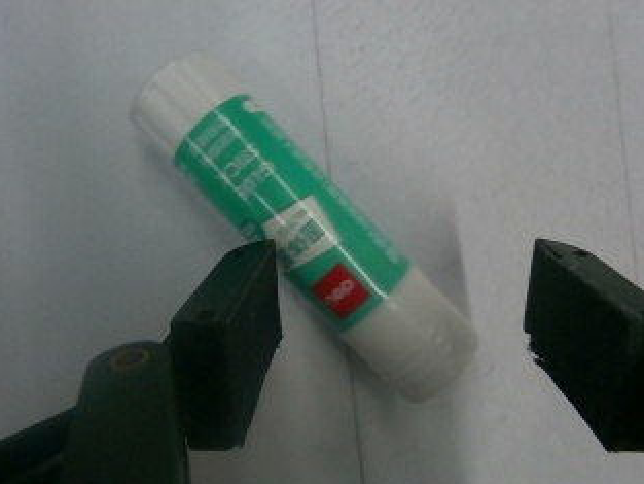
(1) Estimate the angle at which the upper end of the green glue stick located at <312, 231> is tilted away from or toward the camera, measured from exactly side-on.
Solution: 0 degrees
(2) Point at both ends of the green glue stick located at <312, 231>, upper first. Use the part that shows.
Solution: <159, 70> and <452, 379>
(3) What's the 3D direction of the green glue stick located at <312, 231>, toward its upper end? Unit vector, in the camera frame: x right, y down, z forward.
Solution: (-0.69, -0.73, -0.03)
